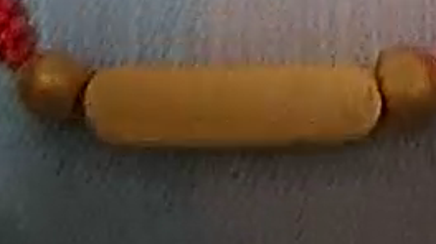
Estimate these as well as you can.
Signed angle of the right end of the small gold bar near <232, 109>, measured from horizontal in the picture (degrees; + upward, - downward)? 0
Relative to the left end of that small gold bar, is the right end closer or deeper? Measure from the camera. Closer.
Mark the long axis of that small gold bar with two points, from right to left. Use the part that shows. <381, 104> and <83, 105>
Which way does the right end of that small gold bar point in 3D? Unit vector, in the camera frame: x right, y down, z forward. x=0.99, y=-0.02, z=-0.17
